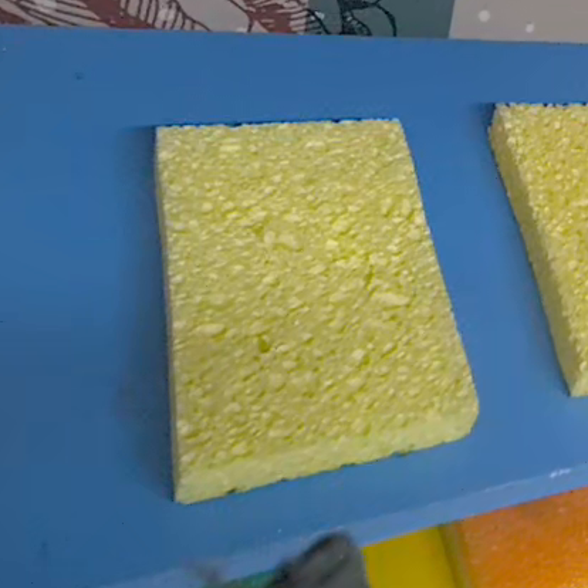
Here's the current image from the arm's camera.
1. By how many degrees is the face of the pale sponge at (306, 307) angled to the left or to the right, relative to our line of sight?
Right by 7°
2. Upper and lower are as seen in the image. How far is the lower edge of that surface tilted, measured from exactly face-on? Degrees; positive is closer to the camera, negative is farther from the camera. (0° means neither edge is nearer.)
38
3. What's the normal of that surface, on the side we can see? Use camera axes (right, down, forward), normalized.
(0.09, -0.63, -0.77)
